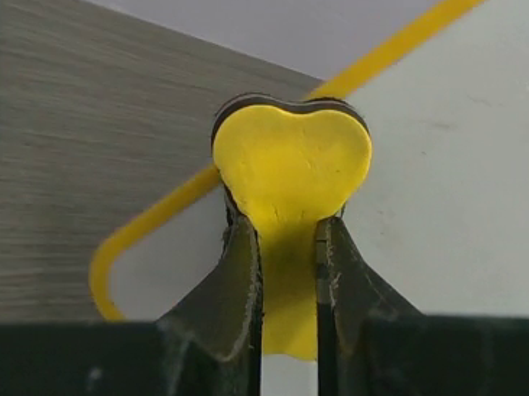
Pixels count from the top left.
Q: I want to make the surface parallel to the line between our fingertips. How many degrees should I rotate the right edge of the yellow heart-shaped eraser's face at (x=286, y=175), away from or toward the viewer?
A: turn it toward the viewer by 5°
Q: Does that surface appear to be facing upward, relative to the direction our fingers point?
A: yes
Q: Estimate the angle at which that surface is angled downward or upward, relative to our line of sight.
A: downward by 12°
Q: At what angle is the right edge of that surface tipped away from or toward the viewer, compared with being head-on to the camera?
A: away from the viewer by 3°
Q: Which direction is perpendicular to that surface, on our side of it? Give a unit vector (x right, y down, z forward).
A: [0.01, 0.25, -0.97]
